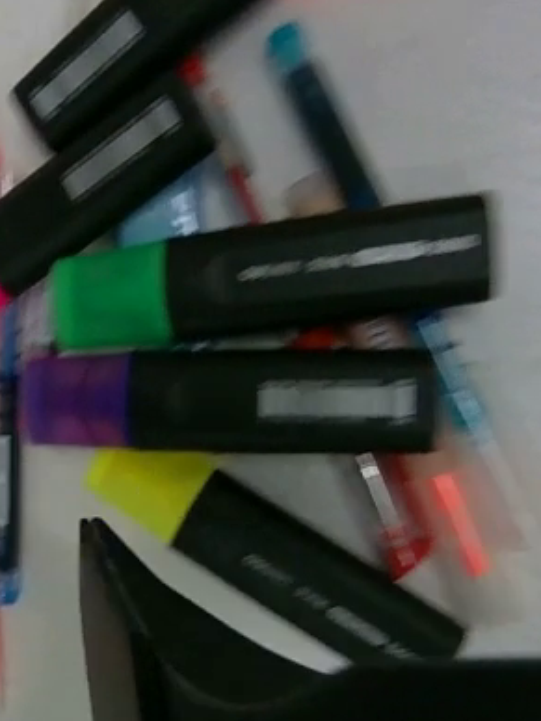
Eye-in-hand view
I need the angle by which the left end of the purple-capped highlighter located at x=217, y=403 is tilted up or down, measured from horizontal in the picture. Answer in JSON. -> {"direction": "up", "degrees": 1}
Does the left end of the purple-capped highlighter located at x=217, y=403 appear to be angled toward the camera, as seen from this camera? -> No
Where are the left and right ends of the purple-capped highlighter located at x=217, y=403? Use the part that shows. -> x=23, y=401 and x=437, y=407
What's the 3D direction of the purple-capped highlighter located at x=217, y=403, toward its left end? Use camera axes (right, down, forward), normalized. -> x=-0.99, y=0.00, z=0.17
